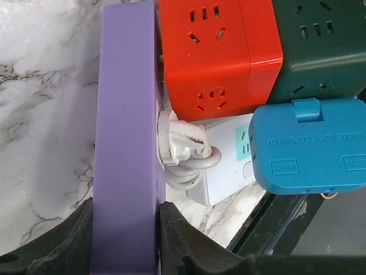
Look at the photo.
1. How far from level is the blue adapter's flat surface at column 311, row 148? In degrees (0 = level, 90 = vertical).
53 deg.
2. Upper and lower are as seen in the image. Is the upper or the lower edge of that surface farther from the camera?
The upper edge.
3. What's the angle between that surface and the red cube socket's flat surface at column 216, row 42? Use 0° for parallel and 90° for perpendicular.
6 deg.
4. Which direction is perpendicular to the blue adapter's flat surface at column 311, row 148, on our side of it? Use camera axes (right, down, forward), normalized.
(-0.03, -0.40, -0.91)
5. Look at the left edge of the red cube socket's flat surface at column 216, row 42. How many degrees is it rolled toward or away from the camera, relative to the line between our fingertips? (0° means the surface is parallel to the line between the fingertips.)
6 deg away from the camera.
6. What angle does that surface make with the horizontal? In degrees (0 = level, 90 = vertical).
48 deg.
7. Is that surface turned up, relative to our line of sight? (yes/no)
Yes.
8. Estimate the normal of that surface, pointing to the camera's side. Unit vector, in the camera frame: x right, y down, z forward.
(0.04, -0.33, -0.94)
